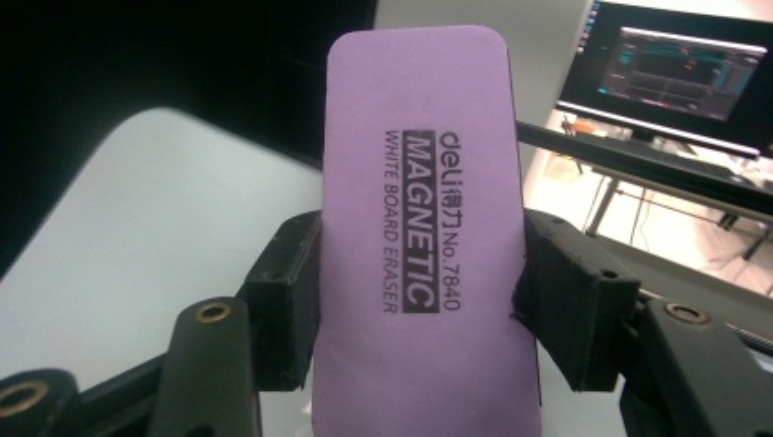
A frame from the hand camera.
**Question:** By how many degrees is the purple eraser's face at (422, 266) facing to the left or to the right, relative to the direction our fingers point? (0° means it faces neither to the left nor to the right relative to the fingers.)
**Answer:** To the left by 3 degrees

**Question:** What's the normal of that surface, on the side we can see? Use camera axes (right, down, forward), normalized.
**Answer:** (-0.04, -0.12, -0.99)

